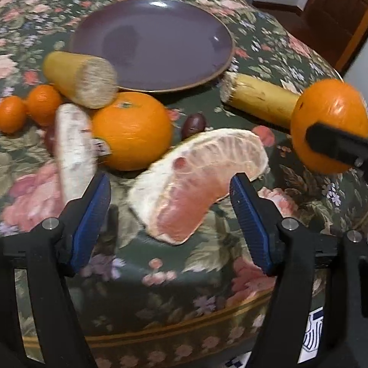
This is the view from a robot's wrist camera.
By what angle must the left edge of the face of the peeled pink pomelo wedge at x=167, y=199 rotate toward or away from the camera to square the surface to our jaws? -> Turn it away from the camera by 16°.
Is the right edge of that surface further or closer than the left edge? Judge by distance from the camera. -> Further.
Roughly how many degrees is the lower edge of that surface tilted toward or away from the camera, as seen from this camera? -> Toward by 3°.
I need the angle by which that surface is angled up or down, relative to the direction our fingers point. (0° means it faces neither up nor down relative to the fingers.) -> Up by 38°.
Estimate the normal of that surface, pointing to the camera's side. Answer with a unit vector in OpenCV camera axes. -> [0.35, -0.11, -0.93]
